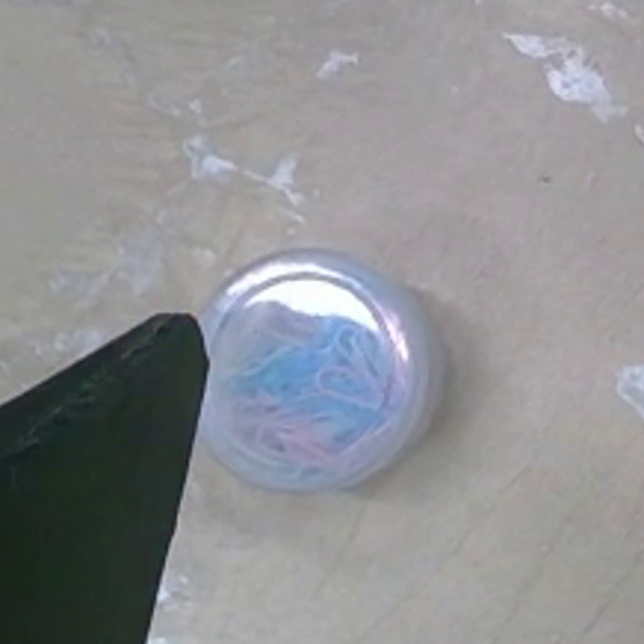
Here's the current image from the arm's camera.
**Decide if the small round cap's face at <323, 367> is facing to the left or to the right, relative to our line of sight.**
Left.

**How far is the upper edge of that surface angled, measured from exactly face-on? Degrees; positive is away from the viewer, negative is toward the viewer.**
-3

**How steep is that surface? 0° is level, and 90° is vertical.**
5 degrees.

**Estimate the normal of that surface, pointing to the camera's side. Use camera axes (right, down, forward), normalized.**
[-0.25, 0.01, -0.97]

